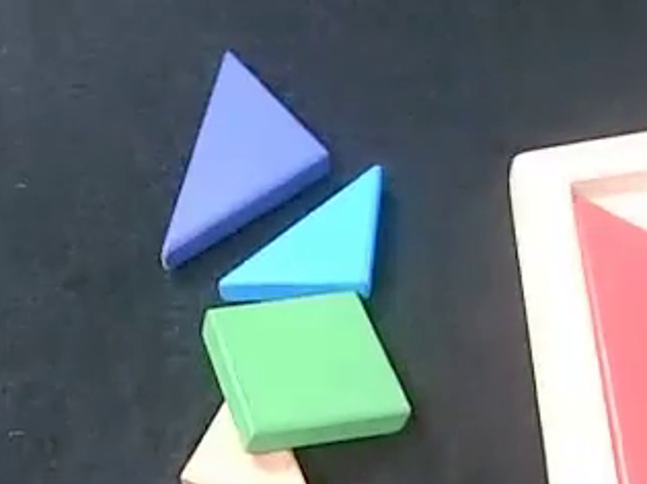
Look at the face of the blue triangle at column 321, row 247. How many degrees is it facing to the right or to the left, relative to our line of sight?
7° left
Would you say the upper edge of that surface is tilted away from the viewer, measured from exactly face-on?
Yes
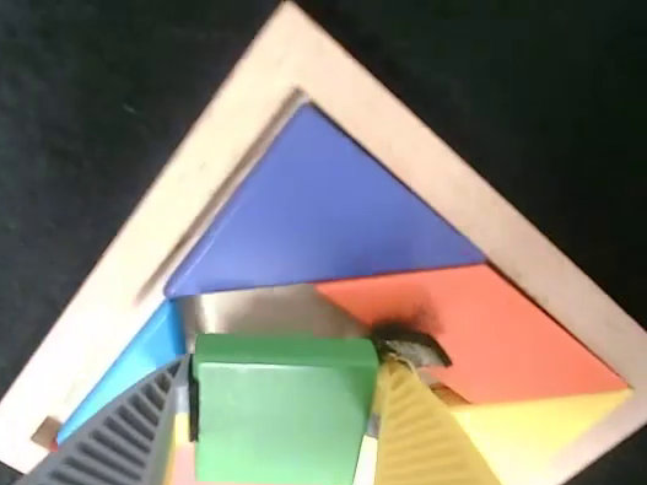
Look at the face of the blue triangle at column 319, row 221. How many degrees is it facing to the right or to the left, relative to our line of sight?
7° right
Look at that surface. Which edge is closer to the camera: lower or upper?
Upper
